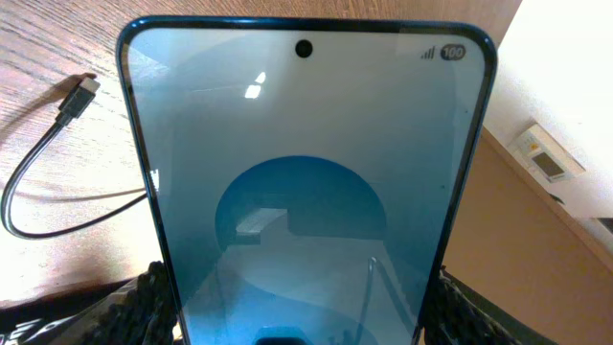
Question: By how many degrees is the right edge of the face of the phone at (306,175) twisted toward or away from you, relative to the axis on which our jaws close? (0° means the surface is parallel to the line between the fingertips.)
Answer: 0 degrees

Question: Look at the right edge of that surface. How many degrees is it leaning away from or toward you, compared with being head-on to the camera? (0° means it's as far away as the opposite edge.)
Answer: 1 degree toward

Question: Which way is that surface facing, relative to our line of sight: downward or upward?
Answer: down

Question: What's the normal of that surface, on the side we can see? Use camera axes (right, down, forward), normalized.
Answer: x=-0.01, y=0.36, z=-0.93

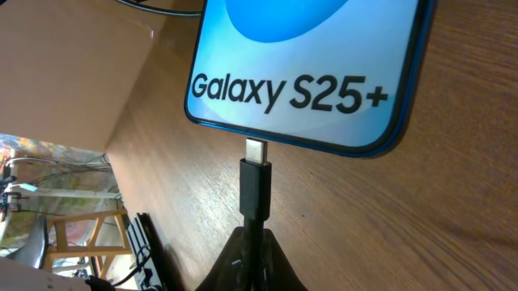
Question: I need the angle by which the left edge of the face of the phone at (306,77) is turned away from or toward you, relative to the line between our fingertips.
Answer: 35 degrees away

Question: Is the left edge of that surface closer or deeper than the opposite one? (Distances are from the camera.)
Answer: deeper

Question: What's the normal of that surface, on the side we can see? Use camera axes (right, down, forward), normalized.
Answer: x=-0.58, y=-0.10, z=-0.81

